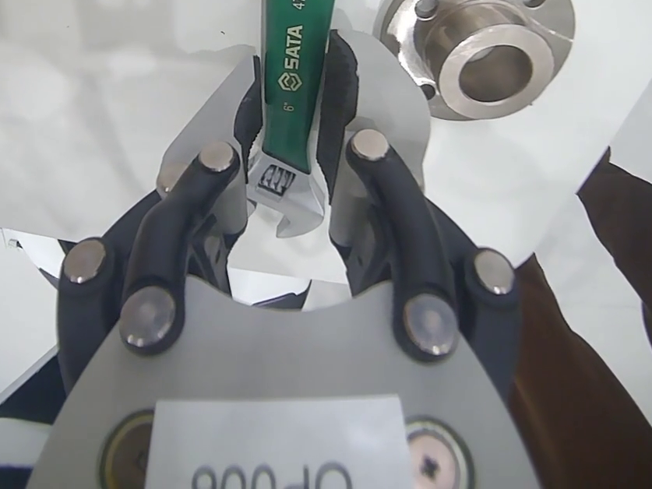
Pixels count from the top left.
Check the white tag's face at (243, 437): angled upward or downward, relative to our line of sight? Upward.
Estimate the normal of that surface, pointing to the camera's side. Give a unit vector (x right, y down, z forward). x=0.09, y=-0.51, z=-0.86
